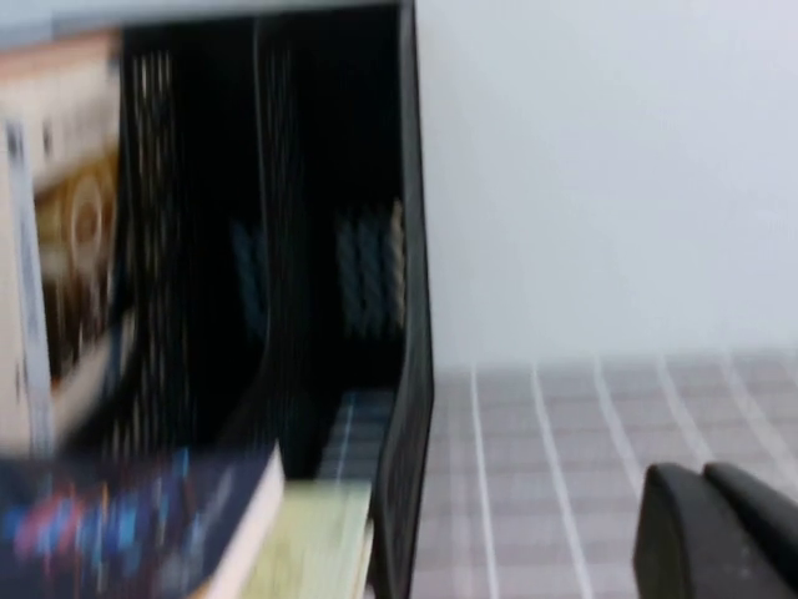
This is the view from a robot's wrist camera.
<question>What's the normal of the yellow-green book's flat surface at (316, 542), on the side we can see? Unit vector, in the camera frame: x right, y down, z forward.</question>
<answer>[-0.06, -0.90, -0.43]</answer>
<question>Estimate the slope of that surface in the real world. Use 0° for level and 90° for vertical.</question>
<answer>1°</answer>
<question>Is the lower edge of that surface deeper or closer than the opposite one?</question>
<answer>Closer</answer>
